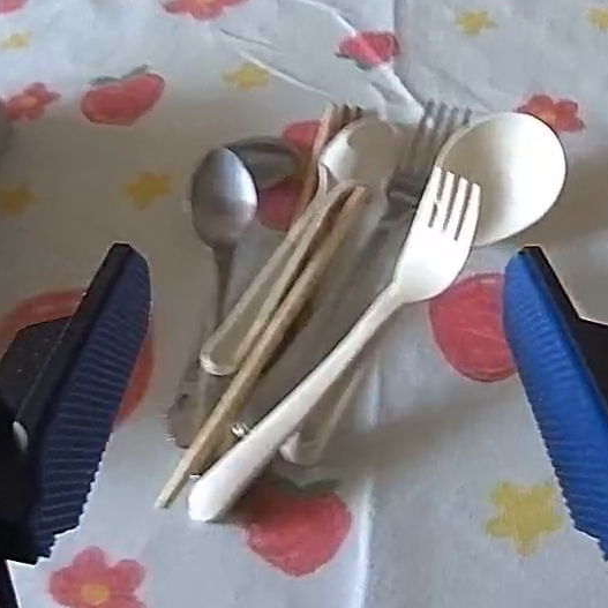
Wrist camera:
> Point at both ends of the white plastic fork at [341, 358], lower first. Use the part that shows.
[190, 516] and [483, 191]
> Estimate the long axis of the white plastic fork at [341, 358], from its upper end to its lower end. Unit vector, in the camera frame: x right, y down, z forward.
[-0.67, 0.72, -0.18]
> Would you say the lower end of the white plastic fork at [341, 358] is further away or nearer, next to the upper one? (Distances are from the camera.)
Nearer.
